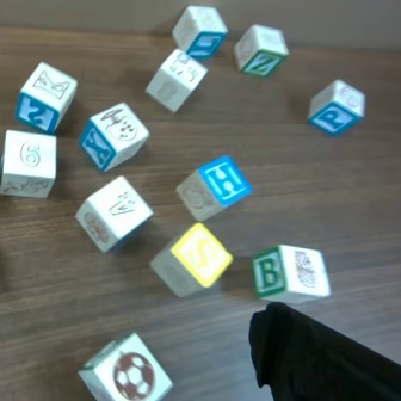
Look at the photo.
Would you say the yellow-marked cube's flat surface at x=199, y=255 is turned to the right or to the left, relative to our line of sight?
right

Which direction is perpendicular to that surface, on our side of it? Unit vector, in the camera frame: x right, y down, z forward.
x=0.49, y=-0.33, z=-0.81

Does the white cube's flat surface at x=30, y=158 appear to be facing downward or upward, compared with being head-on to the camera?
up

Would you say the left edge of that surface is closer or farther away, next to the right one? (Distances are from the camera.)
closer

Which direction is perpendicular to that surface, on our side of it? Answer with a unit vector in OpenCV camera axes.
x=0.53, y=-0.37, z=-0.77

